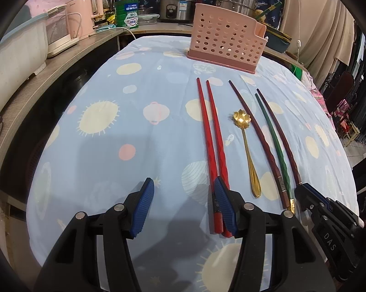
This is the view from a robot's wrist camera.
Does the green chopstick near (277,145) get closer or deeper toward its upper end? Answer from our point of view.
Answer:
deeper
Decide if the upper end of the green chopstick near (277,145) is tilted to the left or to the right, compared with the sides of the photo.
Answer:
left
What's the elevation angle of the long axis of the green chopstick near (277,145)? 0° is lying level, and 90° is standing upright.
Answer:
1 deg
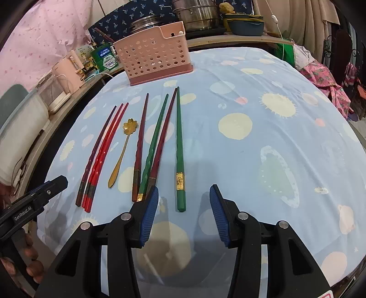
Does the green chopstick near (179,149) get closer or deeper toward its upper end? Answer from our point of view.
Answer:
deeper
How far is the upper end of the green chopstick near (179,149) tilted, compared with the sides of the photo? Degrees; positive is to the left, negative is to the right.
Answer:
2
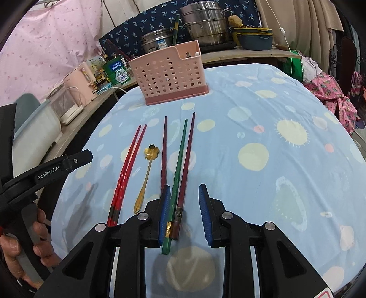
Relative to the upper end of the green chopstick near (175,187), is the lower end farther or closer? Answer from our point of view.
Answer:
closer
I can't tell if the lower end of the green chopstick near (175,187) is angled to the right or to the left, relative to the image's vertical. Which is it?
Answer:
left
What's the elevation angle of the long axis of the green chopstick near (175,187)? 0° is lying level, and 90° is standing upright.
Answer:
2 deg
